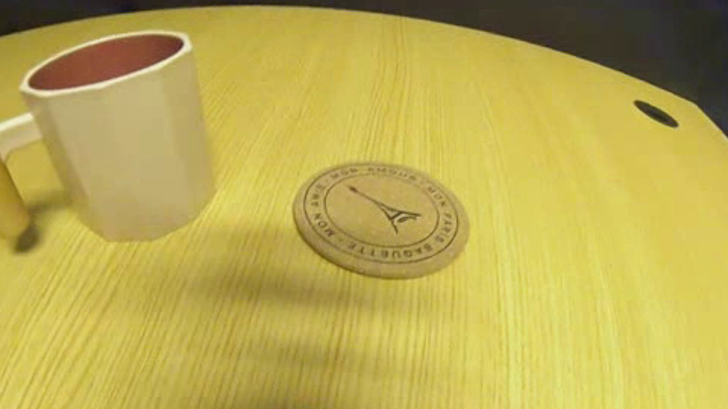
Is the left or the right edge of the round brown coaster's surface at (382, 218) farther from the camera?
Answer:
right
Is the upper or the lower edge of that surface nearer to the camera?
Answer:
lower
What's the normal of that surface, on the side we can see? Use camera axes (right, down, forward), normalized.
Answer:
[0.09, -0.77, -0.63]
